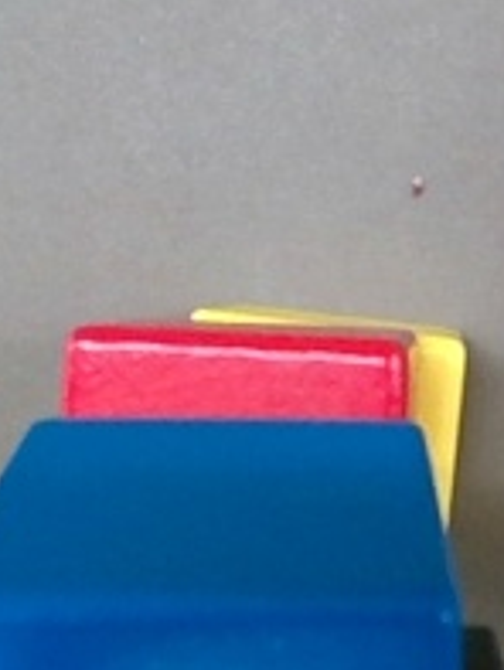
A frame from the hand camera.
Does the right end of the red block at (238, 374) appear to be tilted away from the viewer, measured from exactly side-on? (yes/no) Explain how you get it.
Ends: right (410, 378); left (63, 370)
Axis, left to right (right, down, forward): [0.99, 0.02, -0.14]
Result: No.
